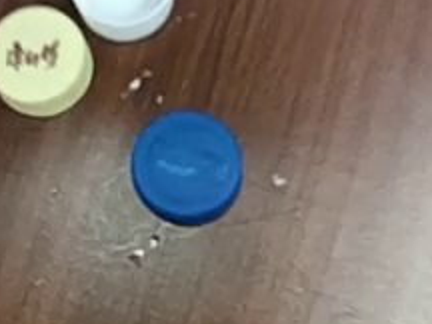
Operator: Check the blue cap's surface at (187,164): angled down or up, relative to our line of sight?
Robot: up
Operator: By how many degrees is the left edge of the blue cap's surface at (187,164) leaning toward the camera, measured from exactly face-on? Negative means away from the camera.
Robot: -2
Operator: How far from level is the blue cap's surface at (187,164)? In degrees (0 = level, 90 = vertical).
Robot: 2 degrees
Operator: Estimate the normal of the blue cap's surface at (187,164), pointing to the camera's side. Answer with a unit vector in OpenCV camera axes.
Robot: x=0.01, y=-0.16, z=-0.99
